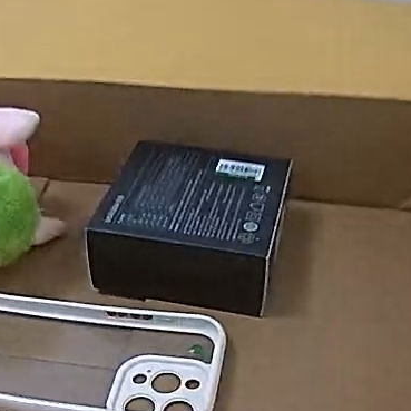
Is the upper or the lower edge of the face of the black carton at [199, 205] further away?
Upper.
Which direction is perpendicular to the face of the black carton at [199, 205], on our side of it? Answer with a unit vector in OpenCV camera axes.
x=0.02, y=-0.81, z=-0.59
